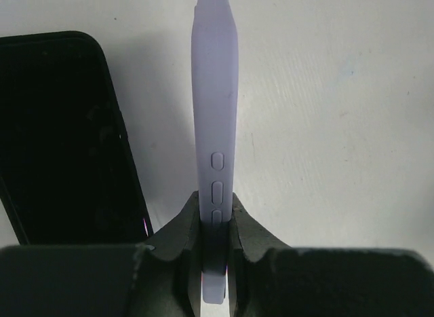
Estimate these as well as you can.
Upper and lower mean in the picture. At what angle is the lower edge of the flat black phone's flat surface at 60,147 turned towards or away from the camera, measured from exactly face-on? Away by 5 degrees.
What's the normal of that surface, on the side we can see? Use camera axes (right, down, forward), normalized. x=0.37, y=0.13, z=-0.92
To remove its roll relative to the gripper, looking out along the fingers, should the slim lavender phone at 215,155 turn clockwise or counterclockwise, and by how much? Turn it counterclockwise by 1 degree.
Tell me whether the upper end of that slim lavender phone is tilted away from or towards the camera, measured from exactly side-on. Towards.
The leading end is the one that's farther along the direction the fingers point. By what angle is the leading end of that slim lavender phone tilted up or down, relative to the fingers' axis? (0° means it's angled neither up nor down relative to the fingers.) Up by 74 degrees.
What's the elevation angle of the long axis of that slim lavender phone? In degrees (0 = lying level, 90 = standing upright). 24 degrees.
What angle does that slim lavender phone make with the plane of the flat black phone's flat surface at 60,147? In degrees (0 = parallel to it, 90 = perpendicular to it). 23 degrees.
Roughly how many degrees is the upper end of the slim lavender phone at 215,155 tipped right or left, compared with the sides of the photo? 0 degrees.
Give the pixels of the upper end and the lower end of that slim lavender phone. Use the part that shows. 215,0 and 215,303
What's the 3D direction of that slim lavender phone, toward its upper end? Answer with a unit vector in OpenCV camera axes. x=0.00, y=-0.84, z=-0.54
